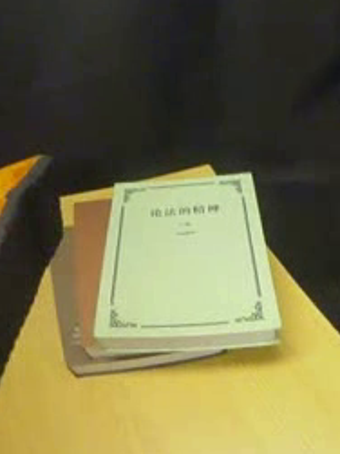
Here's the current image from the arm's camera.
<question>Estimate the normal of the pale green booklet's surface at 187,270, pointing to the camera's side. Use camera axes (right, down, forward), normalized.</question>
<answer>(-0.21, -0.61, -0.76)</answer>
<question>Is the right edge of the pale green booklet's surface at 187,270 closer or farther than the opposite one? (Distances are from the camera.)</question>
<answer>closer</answer>
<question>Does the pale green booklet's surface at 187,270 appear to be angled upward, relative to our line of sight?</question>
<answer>yes</answer>
